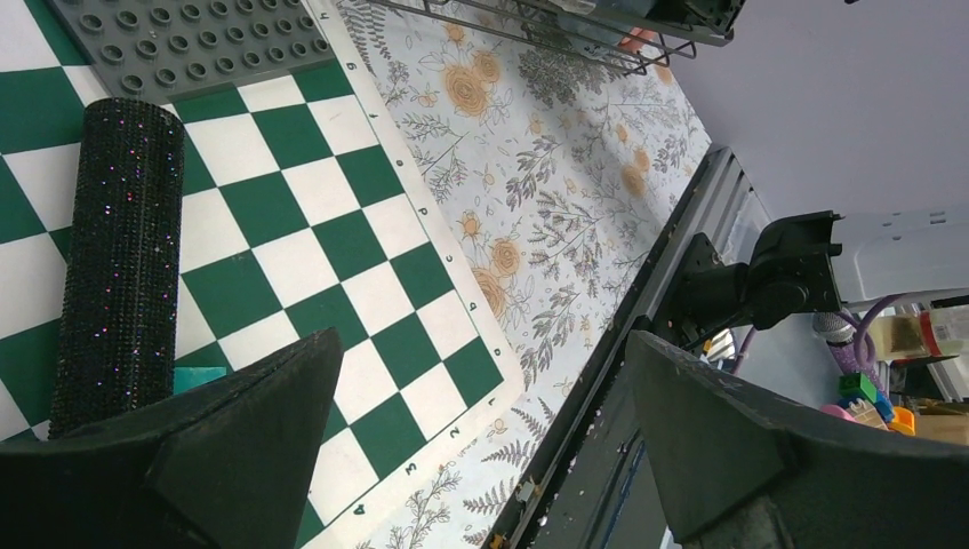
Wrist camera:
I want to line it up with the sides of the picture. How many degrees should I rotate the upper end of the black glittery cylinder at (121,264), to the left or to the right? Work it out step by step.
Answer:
Ends: upper (133,99); lower (111,432)
Result: turn it 4 deg left
